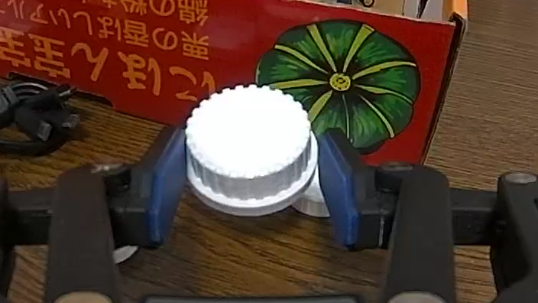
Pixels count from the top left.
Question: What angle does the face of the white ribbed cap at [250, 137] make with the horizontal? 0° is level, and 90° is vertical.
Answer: 7 deg

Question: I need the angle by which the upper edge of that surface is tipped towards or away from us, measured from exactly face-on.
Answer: Away by 44 deg

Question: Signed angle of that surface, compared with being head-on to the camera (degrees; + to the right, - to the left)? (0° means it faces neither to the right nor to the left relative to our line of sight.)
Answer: 1

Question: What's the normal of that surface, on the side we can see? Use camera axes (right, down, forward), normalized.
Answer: x=0.03, y=-0.67, z=-0.74

